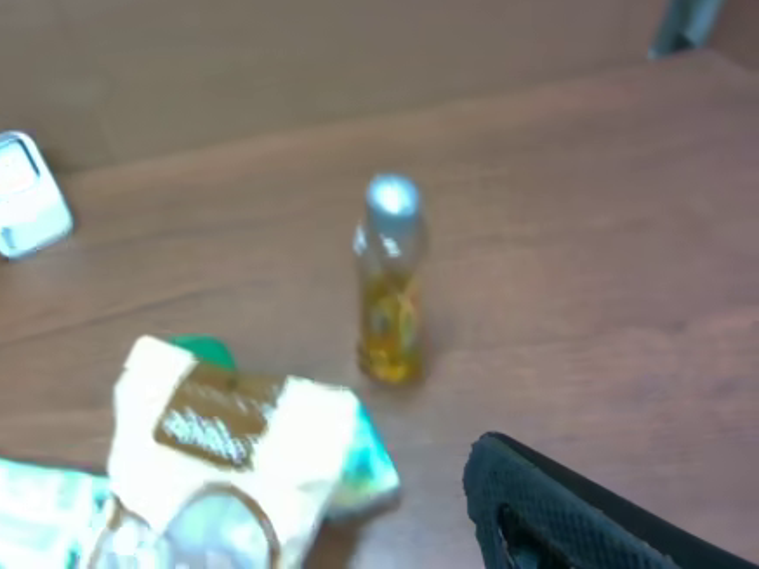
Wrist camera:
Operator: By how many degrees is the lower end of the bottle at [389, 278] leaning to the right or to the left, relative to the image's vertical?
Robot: 0 degrees
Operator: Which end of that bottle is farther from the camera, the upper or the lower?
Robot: the lower end
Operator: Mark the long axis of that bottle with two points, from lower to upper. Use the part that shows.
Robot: [389, 383] and [389, 174]
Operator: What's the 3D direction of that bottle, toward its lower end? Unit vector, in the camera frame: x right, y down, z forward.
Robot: x=0.00, y=0.75, z=0.66
